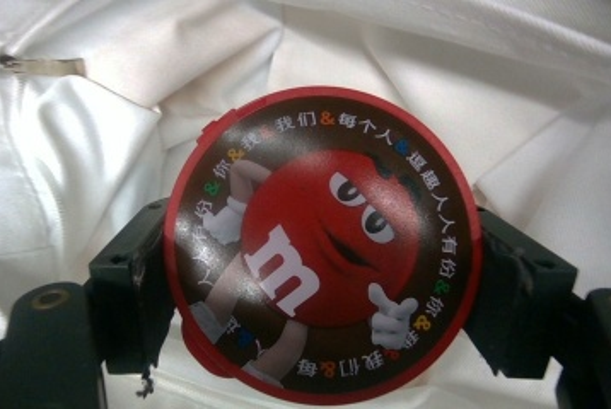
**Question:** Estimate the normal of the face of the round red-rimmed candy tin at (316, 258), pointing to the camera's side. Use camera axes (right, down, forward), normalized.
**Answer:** x=0.07, y=-0.04, z=-1.00

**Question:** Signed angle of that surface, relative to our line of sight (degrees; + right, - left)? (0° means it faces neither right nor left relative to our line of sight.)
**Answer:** 6

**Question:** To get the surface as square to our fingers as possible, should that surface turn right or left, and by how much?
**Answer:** turn it right by 2°

